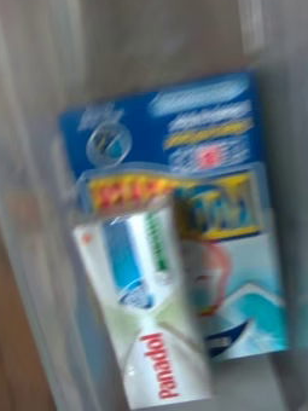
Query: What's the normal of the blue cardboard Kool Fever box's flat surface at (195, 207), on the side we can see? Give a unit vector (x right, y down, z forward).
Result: (-0.05, 0.33, -0.94)
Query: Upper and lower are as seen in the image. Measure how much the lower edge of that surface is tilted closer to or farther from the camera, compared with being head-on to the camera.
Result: Farther from the camera by 20 degrees
